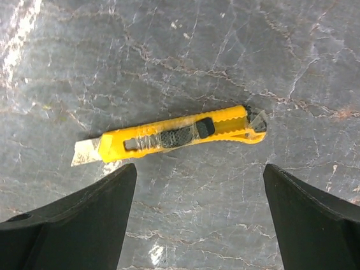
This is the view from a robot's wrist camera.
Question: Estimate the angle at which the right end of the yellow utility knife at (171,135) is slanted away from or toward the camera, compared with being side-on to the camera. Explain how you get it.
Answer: Ends: right (265,118); left (69,154)
Axis, left to right (right, down, forward): x=0.98, y=-0.18, z=0.09
Result: Away from the camera by 4 deg.

